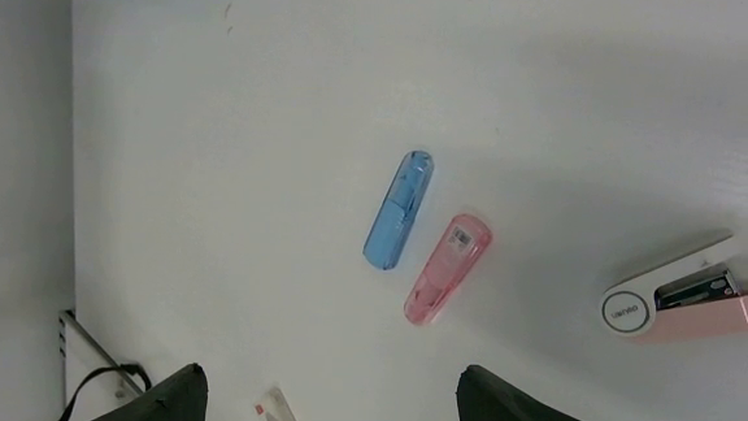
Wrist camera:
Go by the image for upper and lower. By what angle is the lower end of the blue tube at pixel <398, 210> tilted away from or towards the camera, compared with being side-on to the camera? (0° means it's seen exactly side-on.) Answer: Away from the camera by 16°.
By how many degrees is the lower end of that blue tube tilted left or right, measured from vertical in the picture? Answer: Left by 24°.
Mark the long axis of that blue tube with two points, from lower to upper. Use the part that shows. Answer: <373, 266> and <424, 151>
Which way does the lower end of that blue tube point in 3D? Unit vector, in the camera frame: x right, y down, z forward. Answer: x=-0.37, y=0.88, z=0.29
